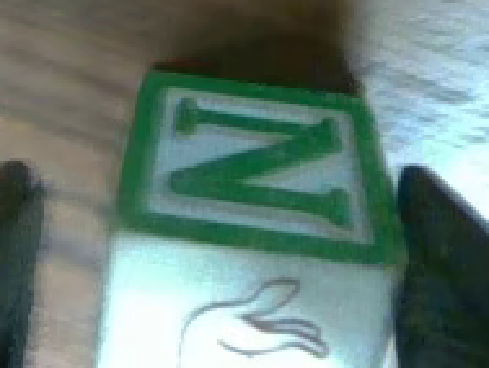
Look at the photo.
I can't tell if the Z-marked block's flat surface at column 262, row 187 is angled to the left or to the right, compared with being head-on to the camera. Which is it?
to the right

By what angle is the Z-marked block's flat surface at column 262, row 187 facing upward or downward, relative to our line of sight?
48 degrees upward

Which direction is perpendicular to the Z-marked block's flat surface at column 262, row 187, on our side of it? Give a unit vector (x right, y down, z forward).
x=0.13, y=-0.74, z=-0.67

